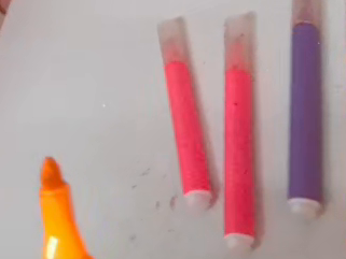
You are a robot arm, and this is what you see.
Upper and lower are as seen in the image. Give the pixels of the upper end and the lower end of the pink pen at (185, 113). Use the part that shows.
(169, 19) and (201, 210)
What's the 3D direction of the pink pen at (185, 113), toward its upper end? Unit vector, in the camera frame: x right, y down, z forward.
[-0.12, -0.75, 0.65]
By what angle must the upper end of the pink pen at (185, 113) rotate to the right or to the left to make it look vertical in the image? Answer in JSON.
{"turn": "right", "degrees": 10}
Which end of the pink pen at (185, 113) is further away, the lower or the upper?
upper
